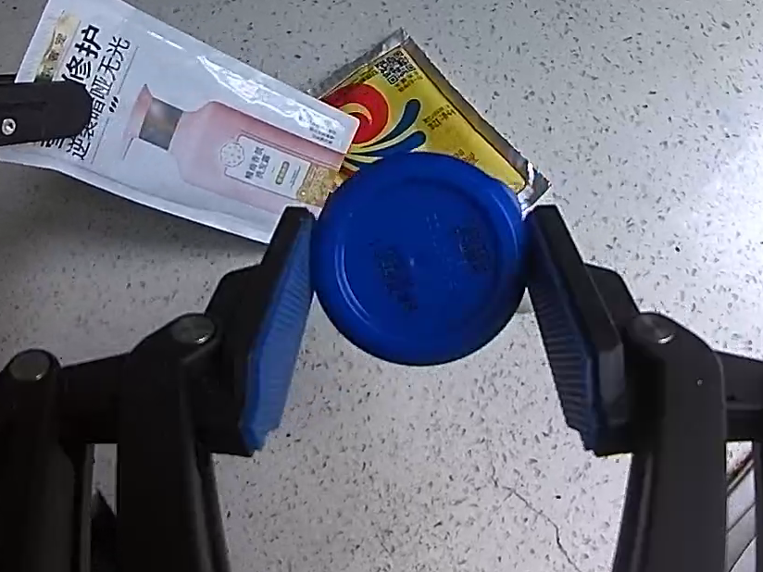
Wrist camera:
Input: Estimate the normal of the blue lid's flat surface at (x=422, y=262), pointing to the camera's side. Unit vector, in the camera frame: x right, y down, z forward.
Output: x=-0.08, y=-0.03, z=-1.00
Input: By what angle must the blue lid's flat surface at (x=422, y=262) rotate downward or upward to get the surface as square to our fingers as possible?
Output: Turn it down by 38 deg.
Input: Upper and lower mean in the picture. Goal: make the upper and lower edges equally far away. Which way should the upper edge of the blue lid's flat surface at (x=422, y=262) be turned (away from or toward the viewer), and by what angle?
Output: Turn it toward the viewer by 4 deg.
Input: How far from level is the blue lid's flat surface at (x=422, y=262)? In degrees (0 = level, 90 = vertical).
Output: 8 deg.
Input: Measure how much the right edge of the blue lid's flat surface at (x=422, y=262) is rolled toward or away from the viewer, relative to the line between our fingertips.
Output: Toward by 1 deg.
